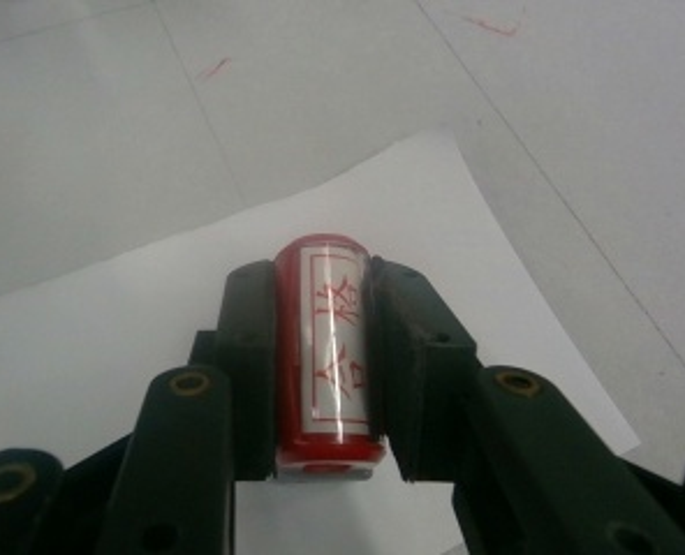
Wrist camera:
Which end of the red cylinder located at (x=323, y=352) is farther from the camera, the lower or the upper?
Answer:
Upper.
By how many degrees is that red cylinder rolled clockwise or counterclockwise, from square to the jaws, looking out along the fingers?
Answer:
Counterclockwise by 3°.
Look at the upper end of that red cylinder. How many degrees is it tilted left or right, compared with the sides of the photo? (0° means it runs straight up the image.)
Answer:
Left by 4°.
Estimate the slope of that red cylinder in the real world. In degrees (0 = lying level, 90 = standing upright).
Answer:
2°.
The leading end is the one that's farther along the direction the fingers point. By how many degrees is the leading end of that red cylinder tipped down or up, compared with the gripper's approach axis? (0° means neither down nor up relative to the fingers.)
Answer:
Up by 46°.
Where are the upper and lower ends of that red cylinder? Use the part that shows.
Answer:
(x=314, y=235) and (x=333, y=478)
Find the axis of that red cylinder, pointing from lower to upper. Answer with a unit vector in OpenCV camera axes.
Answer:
[-0.09, -0.90, 0.43]
